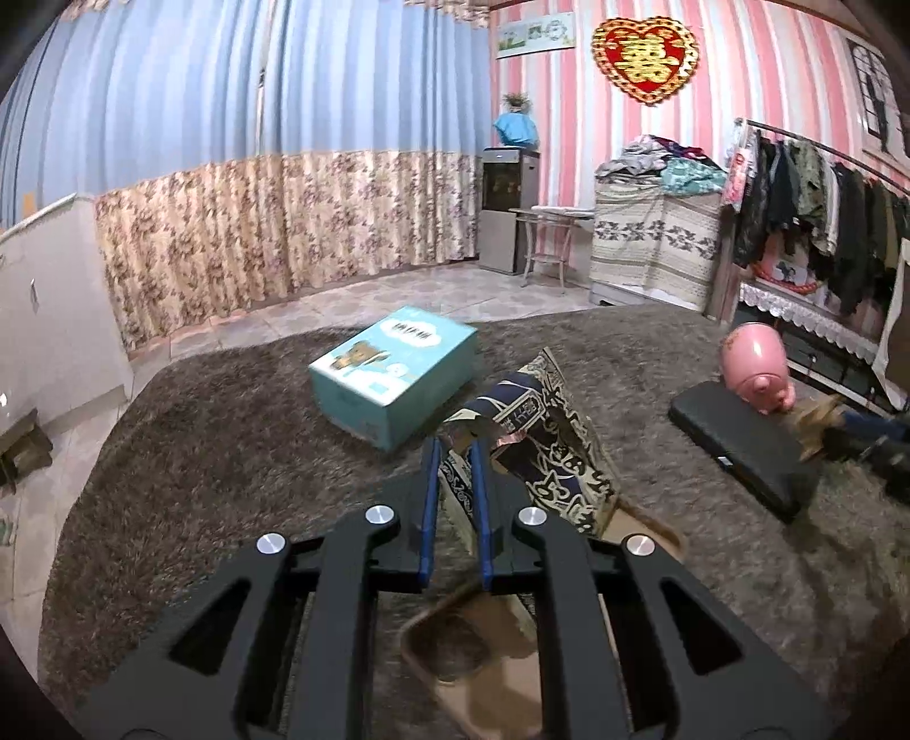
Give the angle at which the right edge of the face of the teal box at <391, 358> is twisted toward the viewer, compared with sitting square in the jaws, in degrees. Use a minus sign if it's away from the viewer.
-3
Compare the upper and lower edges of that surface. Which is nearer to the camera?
lower
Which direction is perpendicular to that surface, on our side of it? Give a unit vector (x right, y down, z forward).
(0.06, -0.79, -0.61)
